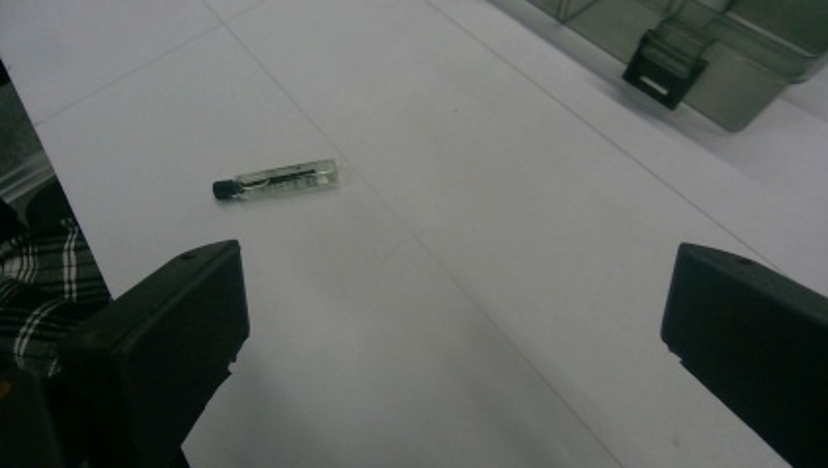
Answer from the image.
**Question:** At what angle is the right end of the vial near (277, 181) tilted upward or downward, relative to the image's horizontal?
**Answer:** 10 degrees upward

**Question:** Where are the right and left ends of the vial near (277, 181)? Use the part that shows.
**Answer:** (337, 171) and (213, 193)

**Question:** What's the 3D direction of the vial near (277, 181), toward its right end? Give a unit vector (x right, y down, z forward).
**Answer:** (0.98, -0.18, 0.05)

